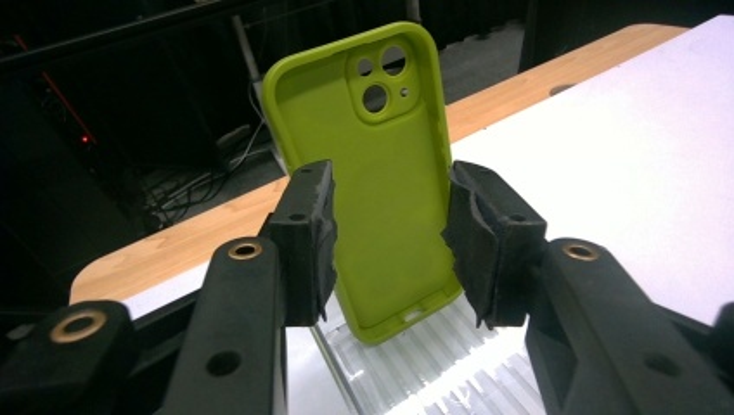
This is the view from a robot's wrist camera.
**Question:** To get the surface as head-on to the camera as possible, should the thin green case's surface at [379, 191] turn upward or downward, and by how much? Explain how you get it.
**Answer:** Normal (right, down, forward): [0.42, 0.36, -0.83]
Result: Turn it 21 degrees upward

